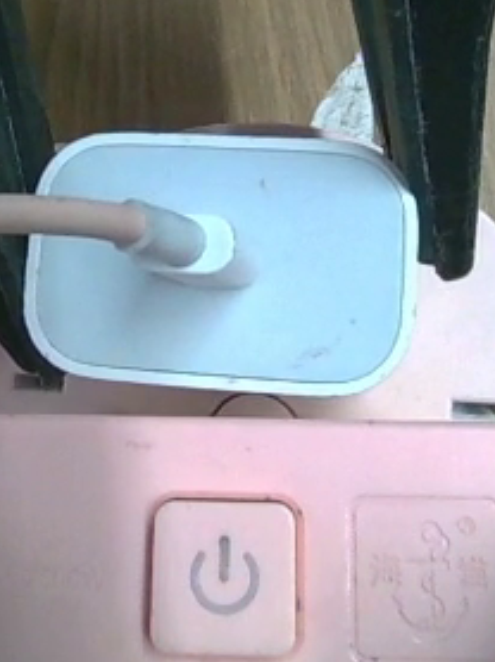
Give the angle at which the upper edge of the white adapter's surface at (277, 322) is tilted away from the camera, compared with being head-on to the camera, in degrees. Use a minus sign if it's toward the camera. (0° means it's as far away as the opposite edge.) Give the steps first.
Normal (right, down, forward): (-0.11, -0.04, -0.99)
Result: 3

